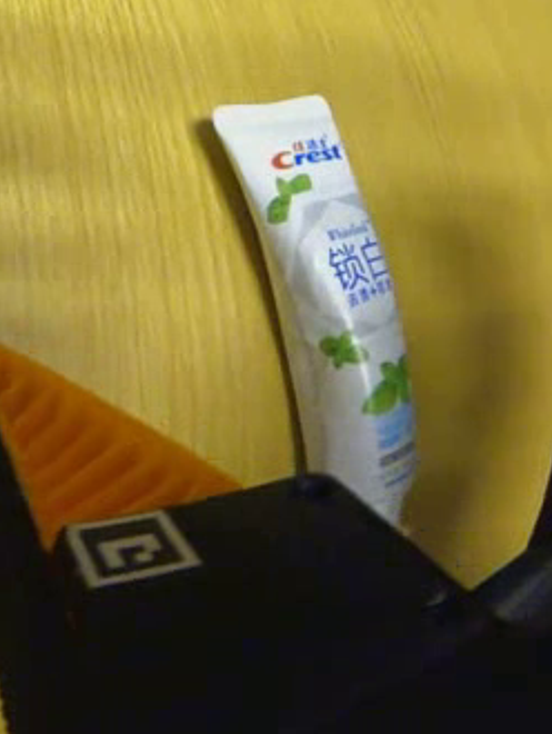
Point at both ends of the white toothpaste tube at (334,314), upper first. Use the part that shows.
(272,88) and (350,540)
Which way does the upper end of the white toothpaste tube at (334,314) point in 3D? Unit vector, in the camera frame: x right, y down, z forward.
[-0.19, -0.98, -0.11]
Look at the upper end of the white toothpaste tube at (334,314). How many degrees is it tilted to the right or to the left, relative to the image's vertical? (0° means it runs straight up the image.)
10° left.
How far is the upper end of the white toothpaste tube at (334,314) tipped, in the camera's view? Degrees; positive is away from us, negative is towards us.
-3
